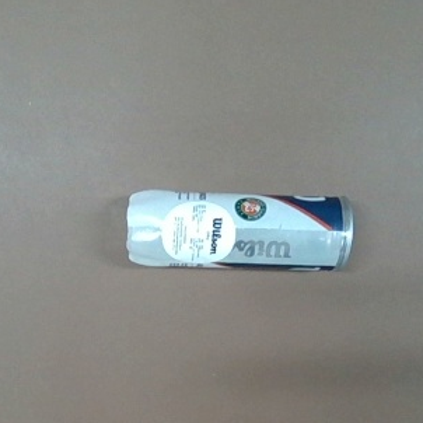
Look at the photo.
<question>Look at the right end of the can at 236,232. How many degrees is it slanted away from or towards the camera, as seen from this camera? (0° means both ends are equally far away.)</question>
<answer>away by 6°</answer>
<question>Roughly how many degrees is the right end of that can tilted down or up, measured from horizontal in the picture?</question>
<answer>down by 2°</answer>
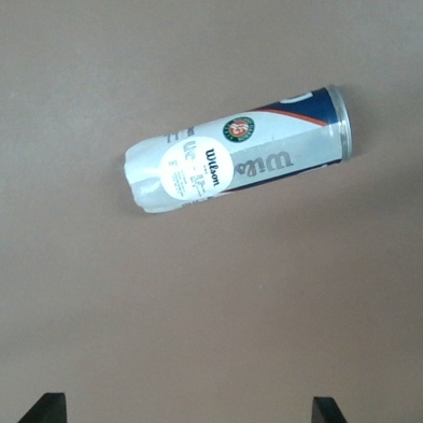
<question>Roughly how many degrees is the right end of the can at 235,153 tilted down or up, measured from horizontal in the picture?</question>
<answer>up by 17°</answer>
